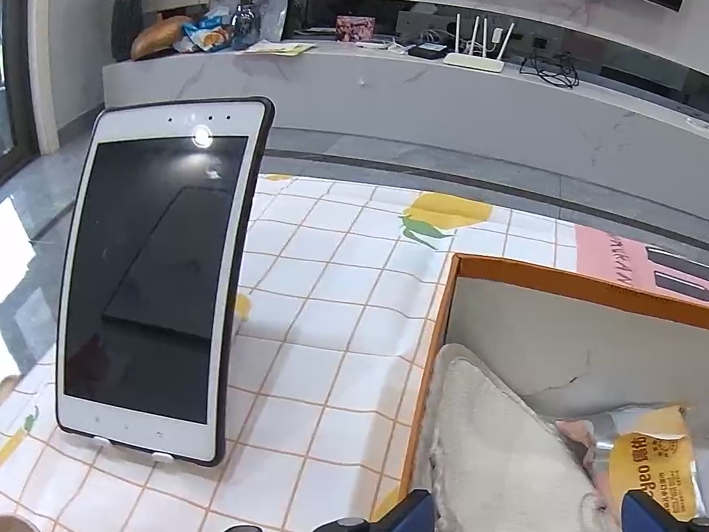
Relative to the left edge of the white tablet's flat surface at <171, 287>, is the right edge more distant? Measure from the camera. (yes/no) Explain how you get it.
Normal (right, down, forward): [-0.17, -0.10, -0.98]
Result: no
